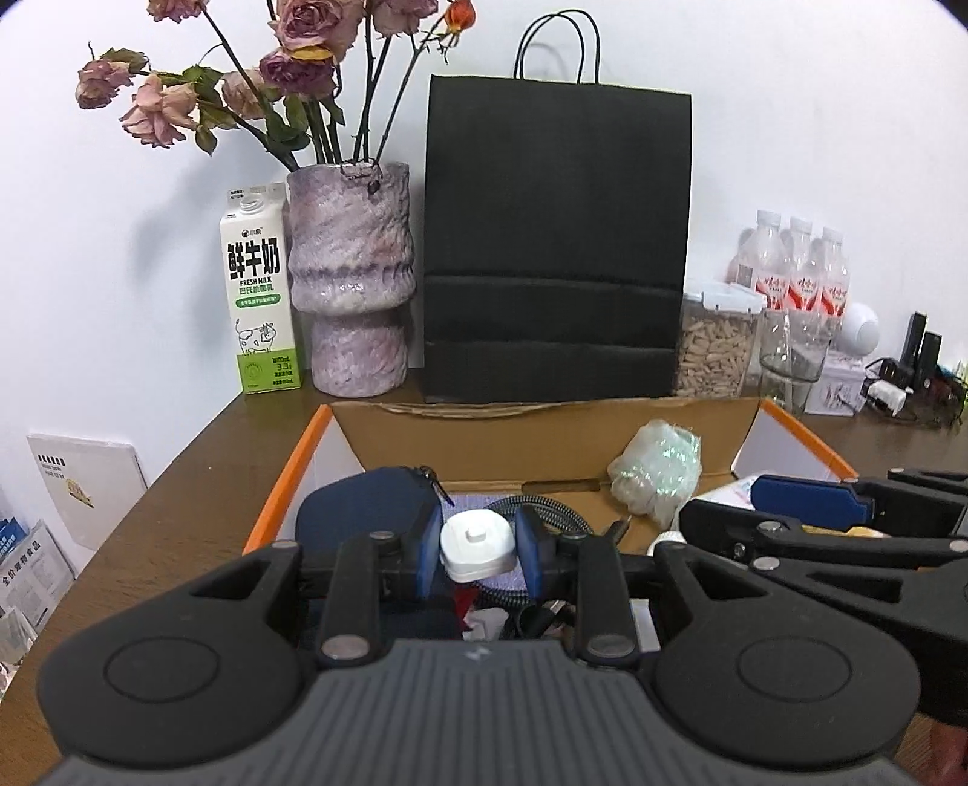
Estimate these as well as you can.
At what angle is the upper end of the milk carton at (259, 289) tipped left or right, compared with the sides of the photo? 7° left.
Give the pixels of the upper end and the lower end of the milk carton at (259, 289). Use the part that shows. (251, 186) and (275, 392)
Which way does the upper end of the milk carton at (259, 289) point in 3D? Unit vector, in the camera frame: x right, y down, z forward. (-0.01, -0.92, -0.39)
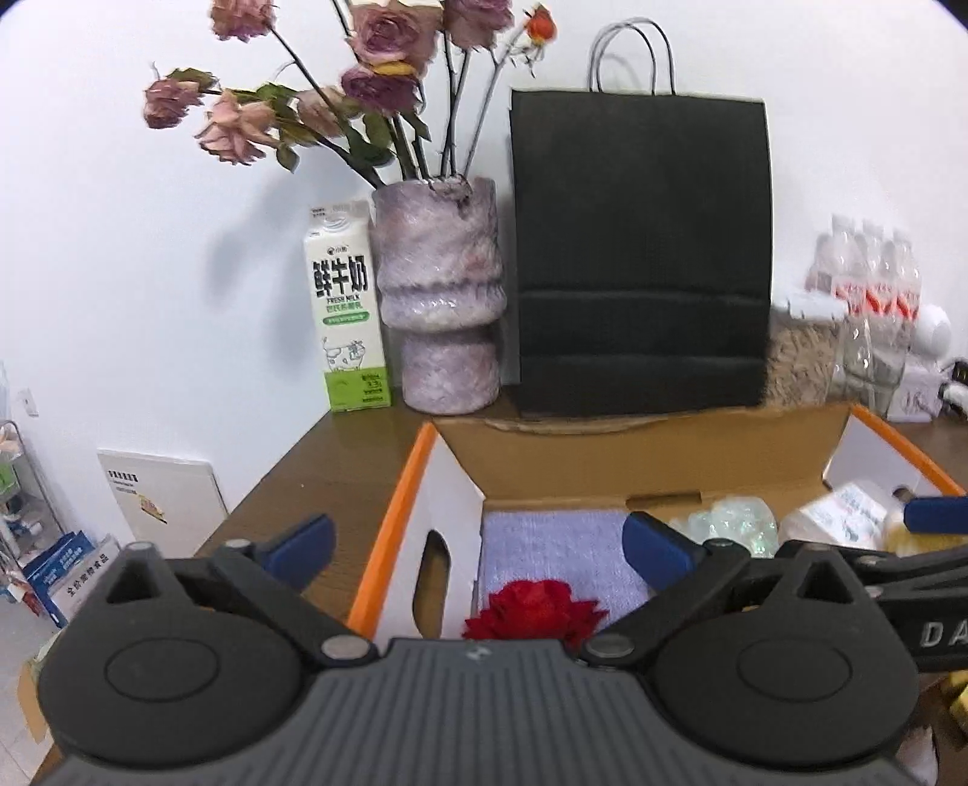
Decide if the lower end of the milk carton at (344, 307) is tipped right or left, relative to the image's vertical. Right.
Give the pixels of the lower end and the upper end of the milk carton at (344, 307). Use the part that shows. (364, 410) and (328, 203)
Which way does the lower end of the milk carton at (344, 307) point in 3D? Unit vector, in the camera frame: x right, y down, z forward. (0.11, 0.93, 0.35)
